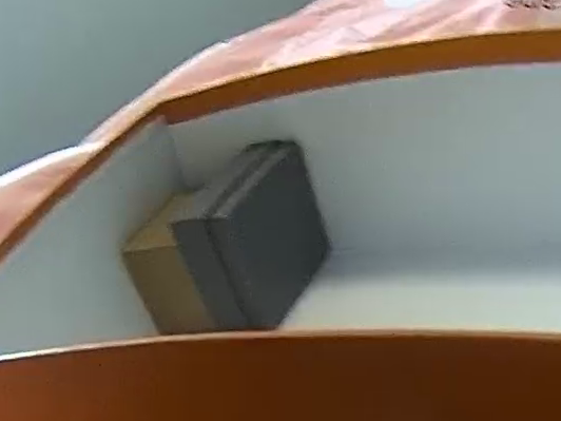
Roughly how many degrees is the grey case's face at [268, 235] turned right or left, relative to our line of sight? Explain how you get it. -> Normal (right, down, forward): [0.79, -0.04, -0.61]
Result: Right by 51 degrees
